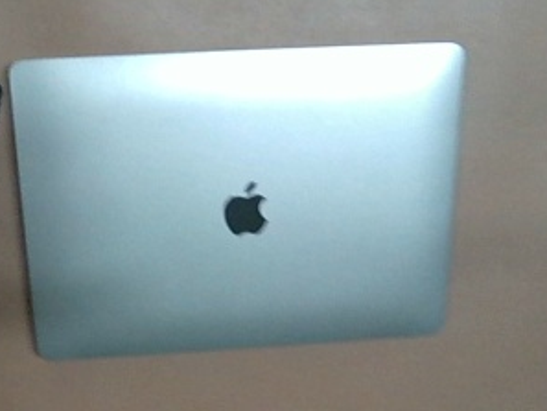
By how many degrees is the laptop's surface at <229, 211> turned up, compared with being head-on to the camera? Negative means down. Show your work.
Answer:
Normal (right, down, forward): (0.23, 0.21, -0.95)
Result: -12
